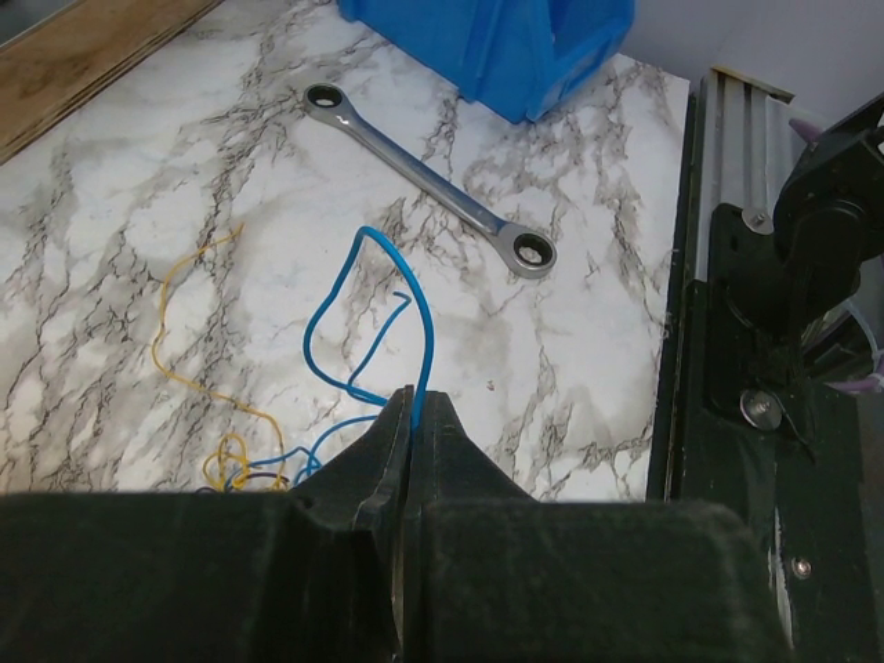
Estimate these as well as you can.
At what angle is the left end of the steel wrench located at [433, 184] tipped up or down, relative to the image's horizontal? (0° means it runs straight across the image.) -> 37 degrees up
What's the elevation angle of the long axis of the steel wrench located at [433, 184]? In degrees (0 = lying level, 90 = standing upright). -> 0 degrees
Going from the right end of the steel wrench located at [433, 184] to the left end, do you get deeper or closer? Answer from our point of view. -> Deeper
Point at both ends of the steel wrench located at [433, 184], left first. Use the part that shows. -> [306, 89] and [549, 270]
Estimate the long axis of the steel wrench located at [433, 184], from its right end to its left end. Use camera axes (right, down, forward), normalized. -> x=-0.76, y=-0.62, z=0.19
